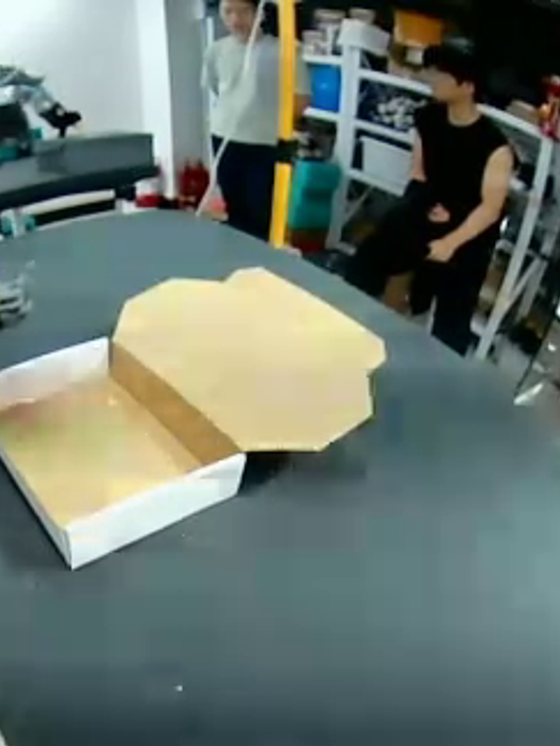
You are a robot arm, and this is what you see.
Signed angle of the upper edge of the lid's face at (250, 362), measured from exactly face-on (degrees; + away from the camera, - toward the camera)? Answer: 48
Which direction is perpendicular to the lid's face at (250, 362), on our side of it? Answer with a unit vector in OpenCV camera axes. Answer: (0.01, -0.73, -0.68)
